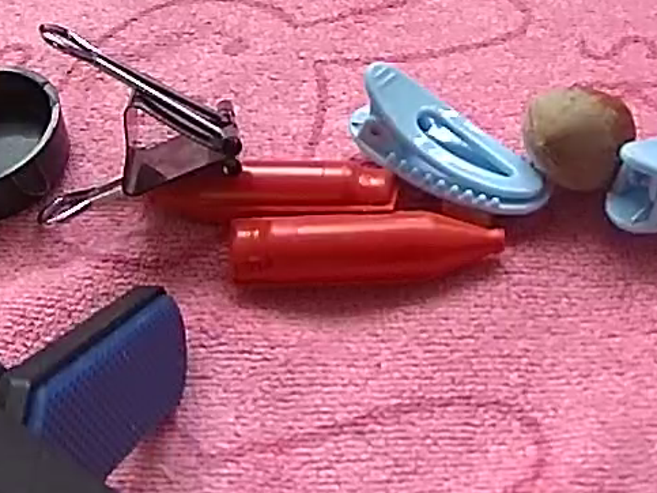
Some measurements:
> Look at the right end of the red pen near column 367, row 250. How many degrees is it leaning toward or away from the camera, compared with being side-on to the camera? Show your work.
Ends: right column 504, row 240; left column 229, row 258
Axis, left to right (right, down, forward): [1.00, -0.07, -0.07]
Result: Toward the camera by 2 deg
